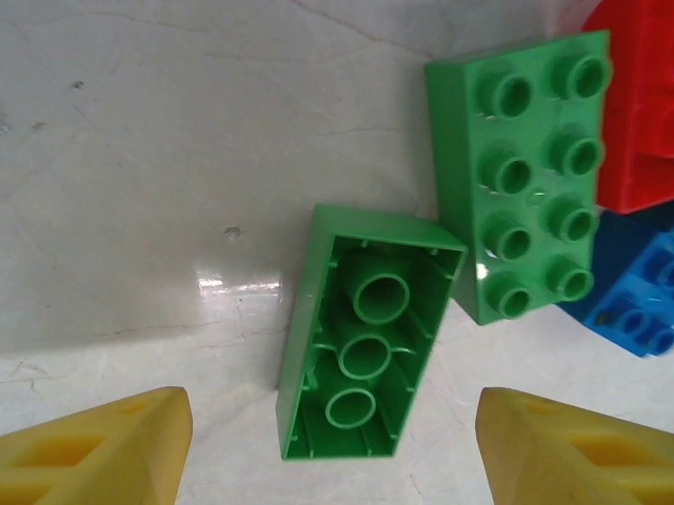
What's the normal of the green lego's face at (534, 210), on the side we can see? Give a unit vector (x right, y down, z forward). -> x=0.20, y=0.40, z=-0.89
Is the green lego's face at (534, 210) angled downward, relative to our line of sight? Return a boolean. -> True
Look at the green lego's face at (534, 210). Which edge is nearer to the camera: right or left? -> The left edge.
